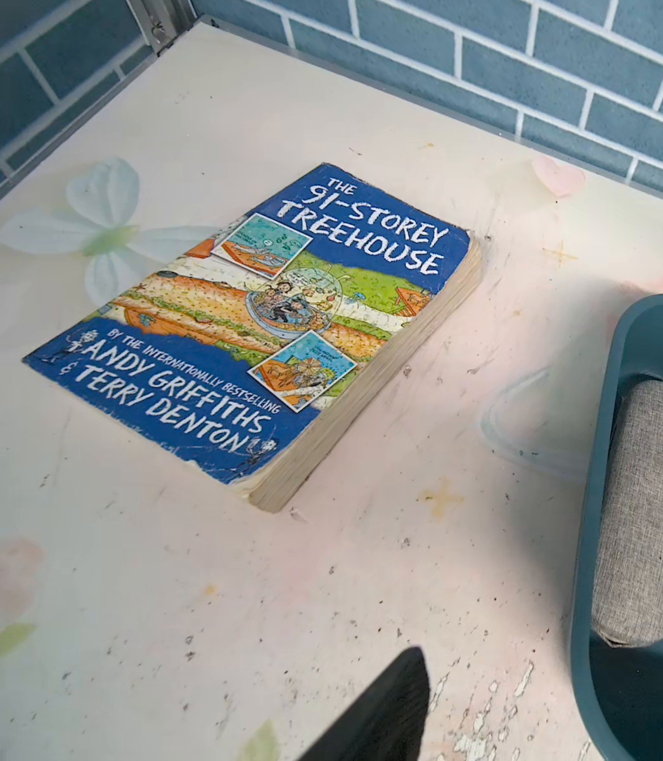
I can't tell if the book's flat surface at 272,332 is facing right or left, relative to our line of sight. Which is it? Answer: Left.
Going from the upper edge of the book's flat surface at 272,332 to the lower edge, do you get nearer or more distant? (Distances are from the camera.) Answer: Nearer.
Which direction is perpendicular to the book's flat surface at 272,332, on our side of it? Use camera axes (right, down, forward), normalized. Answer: x=-0.27, y=-0.54, z=-0.80
